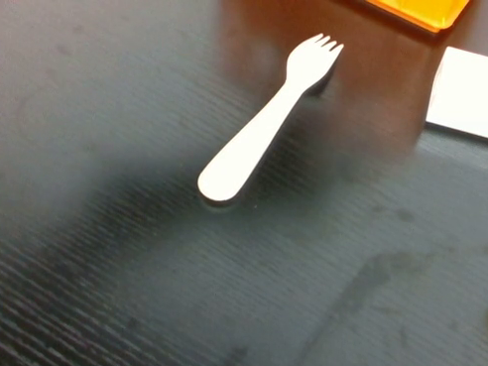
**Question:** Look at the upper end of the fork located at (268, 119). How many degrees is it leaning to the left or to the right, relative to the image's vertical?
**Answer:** 36 deg right

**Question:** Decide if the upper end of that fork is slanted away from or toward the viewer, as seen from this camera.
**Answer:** away

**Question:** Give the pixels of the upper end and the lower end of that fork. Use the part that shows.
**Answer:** (330, 34) and (209, 200)

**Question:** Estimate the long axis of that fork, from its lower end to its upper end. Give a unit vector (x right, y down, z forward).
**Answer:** [0.47, -0.67, 0.57]

